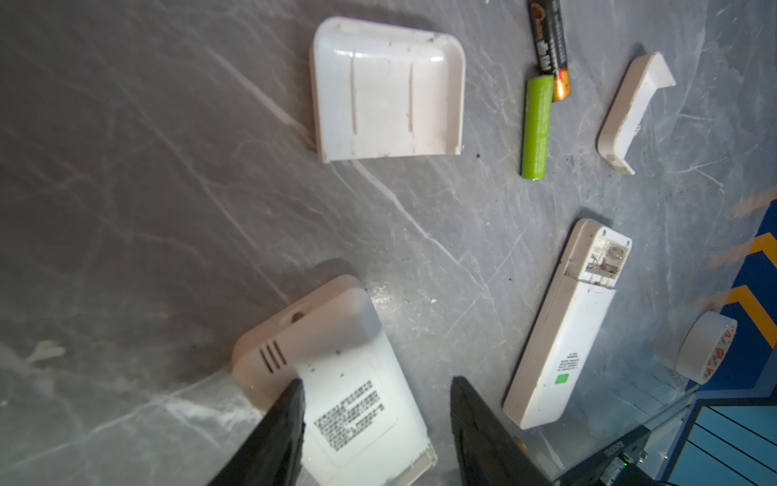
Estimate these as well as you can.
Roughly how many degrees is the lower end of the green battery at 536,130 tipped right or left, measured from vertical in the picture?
left by 3 degrees
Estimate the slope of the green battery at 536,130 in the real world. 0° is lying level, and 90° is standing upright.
1 degree
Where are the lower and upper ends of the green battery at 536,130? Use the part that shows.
534,180 and 539,76
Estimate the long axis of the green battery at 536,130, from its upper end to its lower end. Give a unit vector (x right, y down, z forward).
x=0.13, y=0.92, z=0.37
